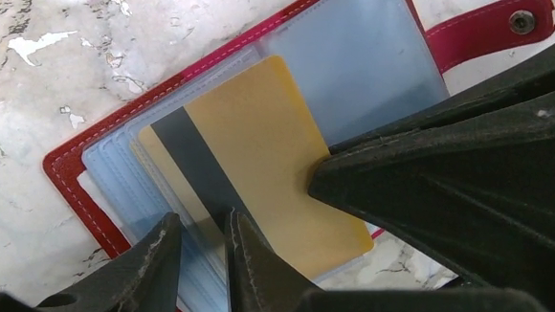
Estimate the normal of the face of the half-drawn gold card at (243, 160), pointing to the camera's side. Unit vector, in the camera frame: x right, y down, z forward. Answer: [0.18, 0.20, -0.96]
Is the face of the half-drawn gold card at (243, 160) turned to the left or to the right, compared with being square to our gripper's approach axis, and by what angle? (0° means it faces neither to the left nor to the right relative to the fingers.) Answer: right by 3 degrees
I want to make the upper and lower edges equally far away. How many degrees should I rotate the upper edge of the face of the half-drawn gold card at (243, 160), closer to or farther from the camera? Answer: turn it farther from the camera by 12 degrees
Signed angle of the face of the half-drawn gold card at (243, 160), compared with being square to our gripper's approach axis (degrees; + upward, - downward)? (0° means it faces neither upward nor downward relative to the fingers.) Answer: 36
